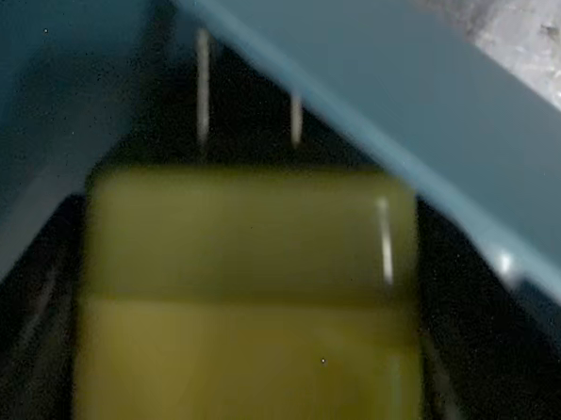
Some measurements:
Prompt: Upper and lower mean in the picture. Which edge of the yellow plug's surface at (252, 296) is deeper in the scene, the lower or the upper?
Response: Lower

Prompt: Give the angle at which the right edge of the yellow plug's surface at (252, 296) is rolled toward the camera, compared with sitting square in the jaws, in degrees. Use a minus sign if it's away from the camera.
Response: 2

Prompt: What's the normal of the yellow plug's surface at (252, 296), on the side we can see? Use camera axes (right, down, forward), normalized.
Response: [0.02, 0.18, -0.98]

